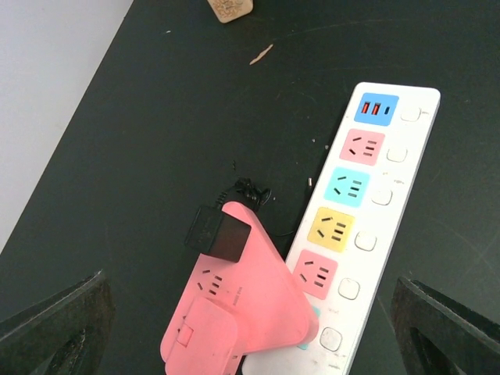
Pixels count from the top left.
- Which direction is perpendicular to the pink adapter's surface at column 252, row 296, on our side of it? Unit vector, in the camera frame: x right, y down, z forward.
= (-0.41, -0.37, -0.83)
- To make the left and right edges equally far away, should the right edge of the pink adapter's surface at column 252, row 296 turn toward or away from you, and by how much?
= Turn it away from me by 24°.
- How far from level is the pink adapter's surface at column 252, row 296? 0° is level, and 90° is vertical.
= 1°.
